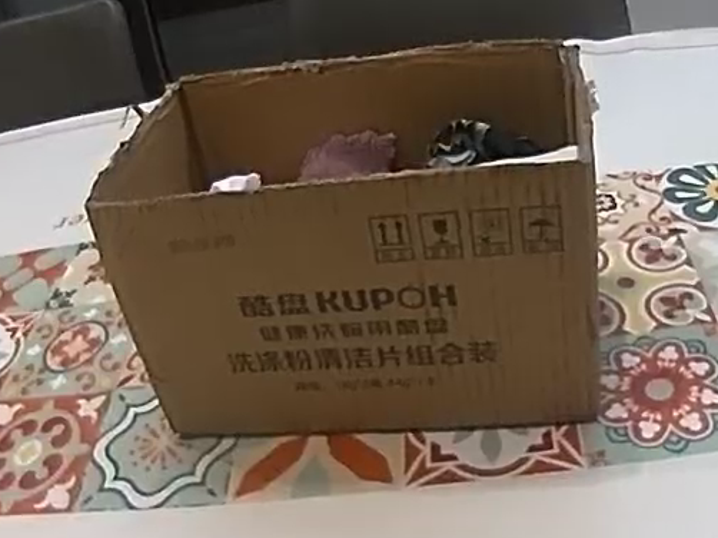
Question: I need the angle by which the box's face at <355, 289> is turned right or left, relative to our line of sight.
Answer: left by 11 deg

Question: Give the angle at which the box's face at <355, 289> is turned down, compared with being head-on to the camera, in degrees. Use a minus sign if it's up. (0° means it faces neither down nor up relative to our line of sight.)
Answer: 38

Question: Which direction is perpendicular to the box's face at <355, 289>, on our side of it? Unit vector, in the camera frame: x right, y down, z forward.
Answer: x=-0.15, y=0.59, z=-0.79

